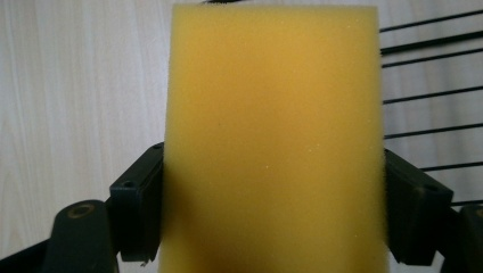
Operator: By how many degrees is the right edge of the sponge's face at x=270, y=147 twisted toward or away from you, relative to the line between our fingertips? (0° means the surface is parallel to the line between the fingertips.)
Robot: 2° toward me.
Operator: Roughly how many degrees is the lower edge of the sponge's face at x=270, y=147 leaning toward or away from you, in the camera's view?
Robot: 0°.
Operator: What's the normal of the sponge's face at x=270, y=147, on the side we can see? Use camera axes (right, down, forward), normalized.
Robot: x=-0.03, y=-0.04, z=-1.00
